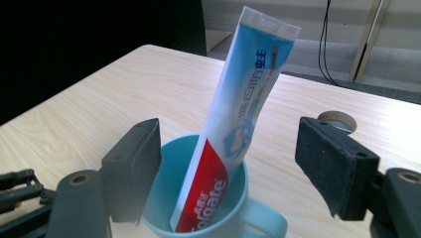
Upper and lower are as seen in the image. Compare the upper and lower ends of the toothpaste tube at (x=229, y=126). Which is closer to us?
upper
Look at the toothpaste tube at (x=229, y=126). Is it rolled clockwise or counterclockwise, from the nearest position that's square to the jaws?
CW
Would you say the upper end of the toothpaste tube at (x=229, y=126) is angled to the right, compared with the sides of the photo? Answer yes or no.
yes
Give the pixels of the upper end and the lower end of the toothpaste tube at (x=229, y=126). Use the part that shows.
(x=274, y=16) and (x=184, y=235)
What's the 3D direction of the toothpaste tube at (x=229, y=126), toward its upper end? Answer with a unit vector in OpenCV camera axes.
(0.32, -0.87, -0.37)
